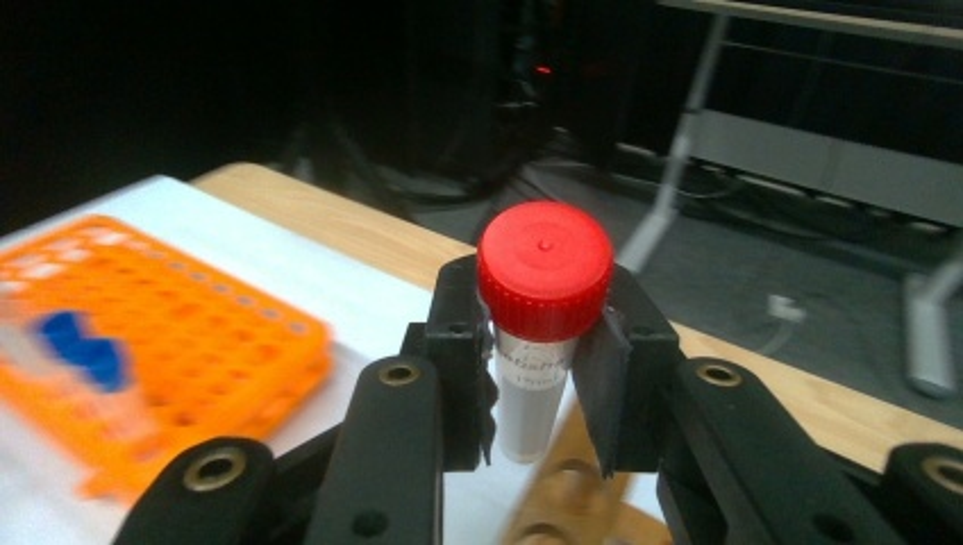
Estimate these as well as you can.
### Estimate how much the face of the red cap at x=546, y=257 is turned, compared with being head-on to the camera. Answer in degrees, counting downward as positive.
-34

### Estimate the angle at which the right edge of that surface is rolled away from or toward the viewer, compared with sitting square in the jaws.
0°

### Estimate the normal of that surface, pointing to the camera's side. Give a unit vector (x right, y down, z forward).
(0.02, -0.53, -0.85)

